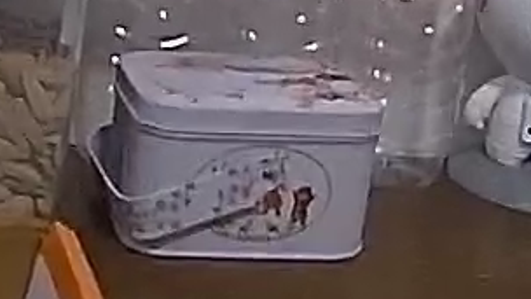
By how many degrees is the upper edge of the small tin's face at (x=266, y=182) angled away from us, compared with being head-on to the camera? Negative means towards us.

-18

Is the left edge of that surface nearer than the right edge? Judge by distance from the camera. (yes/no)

yes

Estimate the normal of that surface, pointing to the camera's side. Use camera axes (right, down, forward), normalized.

x=0.32, y=0.26, z=-0.91

